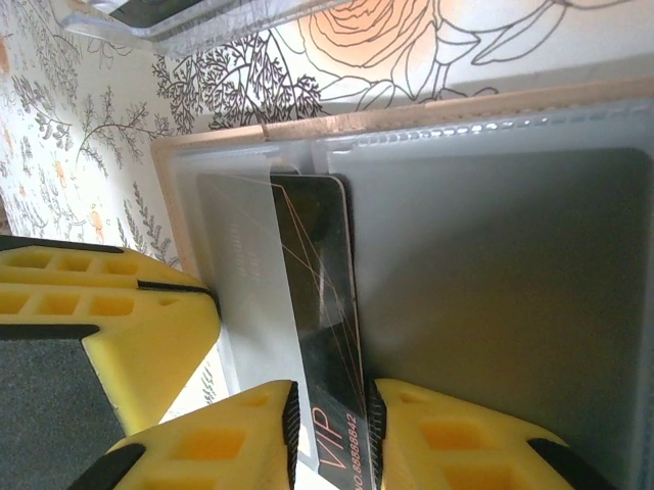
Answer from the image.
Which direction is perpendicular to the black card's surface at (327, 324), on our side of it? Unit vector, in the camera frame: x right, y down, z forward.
(-0.65, 0.26, -0.72)
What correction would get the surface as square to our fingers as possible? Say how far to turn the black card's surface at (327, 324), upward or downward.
Turn it down by 6°.
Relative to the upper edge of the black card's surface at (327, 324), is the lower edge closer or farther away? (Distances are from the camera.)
Farther away.
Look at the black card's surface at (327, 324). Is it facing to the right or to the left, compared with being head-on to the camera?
Left.
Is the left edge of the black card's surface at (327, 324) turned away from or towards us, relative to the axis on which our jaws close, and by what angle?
Away by 40°.
